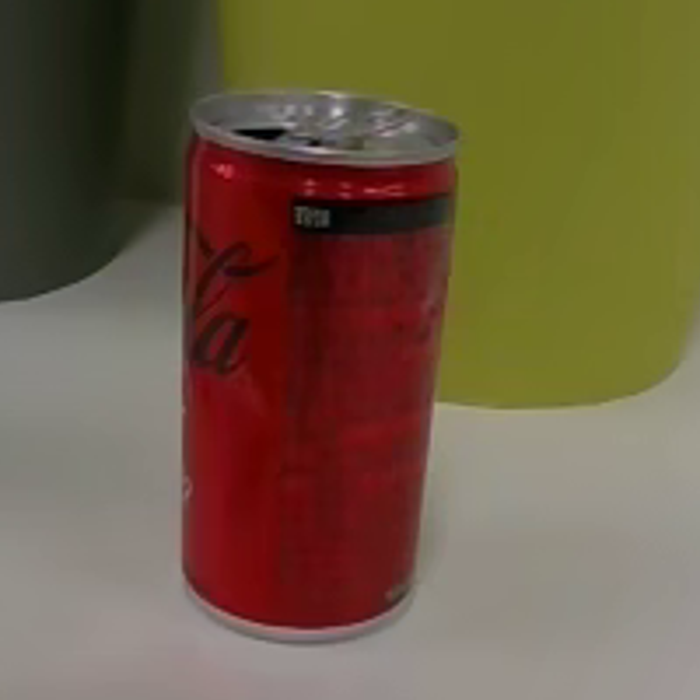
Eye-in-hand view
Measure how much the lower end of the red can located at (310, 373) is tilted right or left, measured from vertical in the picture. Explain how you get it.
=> Ends: lower (300, 638); upper (321, 94)
Result: left by 2 degrees
